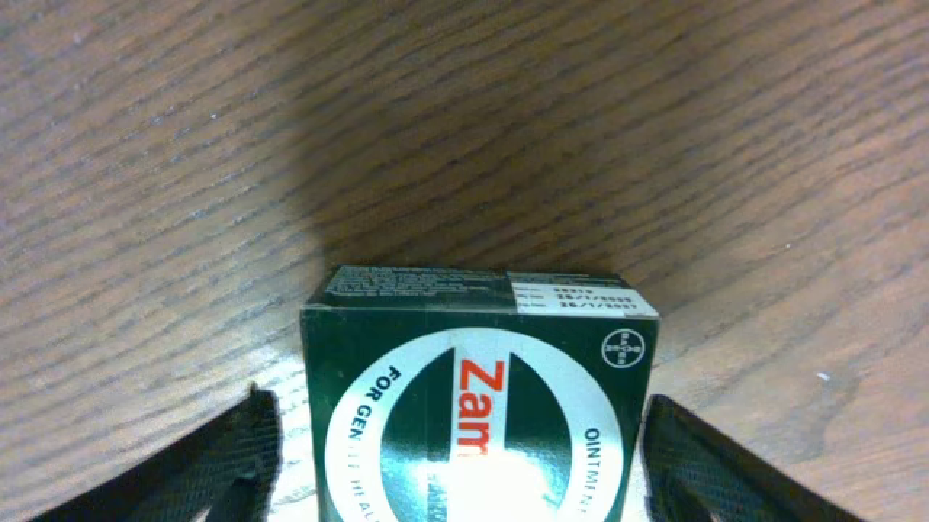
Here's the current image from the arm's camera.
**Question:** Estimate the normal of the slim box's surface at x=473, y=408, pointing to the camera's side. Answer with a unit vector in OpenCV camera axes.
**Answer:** (0.05, 0.23, -0.97)

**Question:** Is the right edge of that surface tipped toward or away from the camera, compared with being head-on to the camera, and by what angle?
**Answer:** Away by 5°.

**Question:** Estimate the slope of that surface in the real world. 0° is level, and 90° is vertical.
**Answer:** 4°.

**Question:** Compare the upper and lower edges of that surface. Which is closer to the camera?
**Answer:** Upper.

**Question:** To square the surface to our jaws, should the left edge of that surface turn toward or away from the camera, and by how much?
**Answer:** Turn it away from the camera by 3°.

